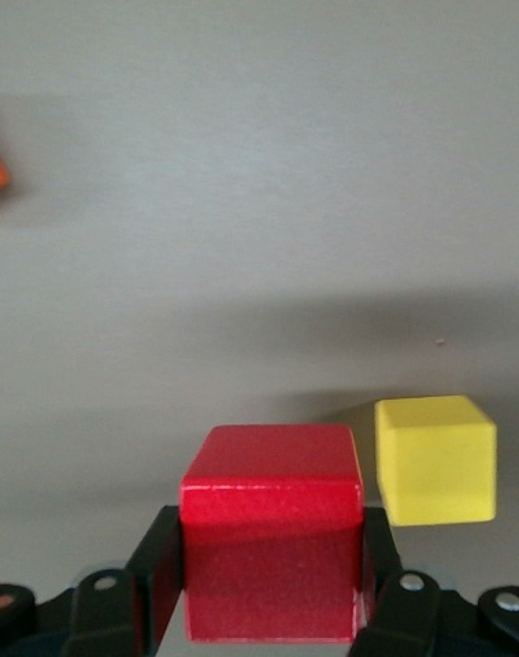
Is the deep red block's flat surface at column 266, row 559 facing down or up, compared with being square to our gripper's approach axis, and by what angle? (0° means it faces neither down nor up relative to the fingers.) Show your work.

Normal (right, down, forward): (-0.10, 0.14, -0.99)
Fingers: (0.09, -0.08, 0.99)
Result: down by 4°

